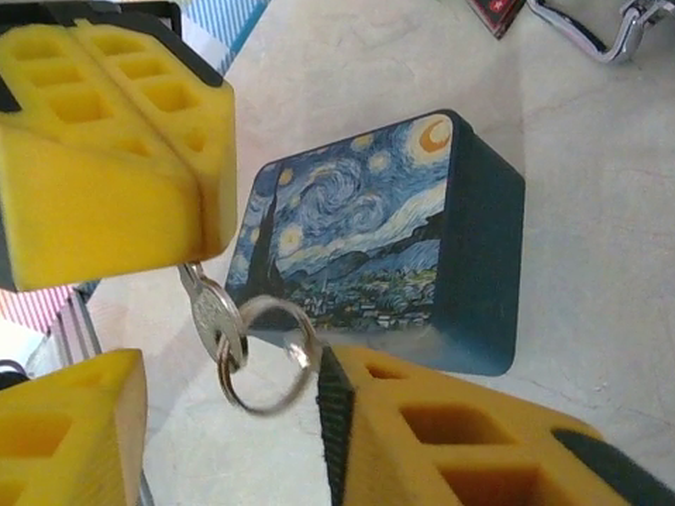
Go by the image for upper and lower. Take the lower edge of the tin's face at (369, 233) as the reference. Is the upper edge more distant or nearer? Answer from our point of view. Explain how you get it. Normal (right, down, forward): [-0.65, -0.37, -0.66]
Result: More distant.
